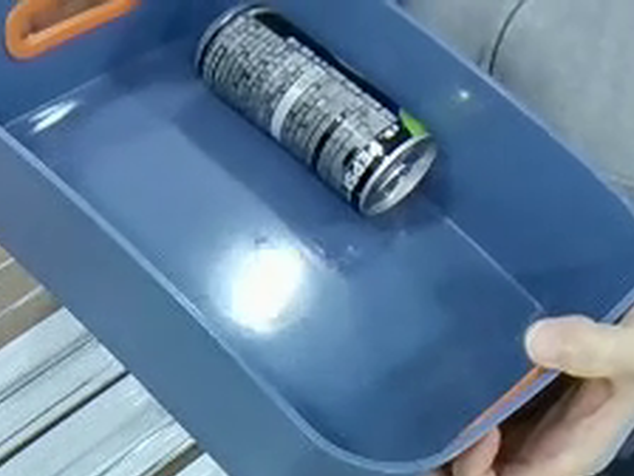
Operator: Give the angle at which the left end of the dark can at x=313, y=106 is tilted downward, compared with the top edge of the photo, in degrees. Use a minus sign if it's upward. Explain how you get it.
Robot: Ends: left x=205, y=33; right x=417, y=184
Result: -36
